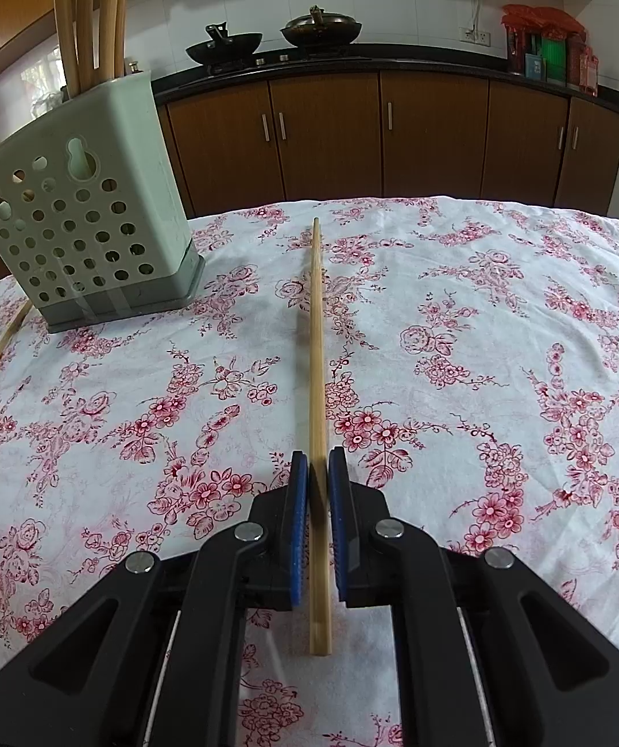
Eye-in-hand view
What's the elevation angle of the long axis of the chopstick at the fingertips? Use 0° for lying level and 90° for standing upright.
0 degrees
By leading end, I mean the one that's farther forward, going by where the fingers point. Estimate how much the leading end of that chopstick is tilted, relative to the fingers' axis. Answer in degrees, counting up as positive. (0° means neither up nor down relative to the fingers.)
35
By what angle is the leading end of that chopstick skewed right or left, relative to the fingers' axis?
1 degree left
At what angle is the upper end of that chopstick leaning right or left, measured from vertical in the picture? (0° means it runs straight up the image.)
1 degree left
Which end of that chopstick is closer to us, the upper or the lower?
Lower
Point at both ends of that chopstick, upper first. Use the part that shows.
(315,218) and (320,655)
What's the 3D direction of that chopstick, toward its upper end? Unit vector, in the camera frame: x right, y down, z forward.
[0.01, -0.76, 0.65]
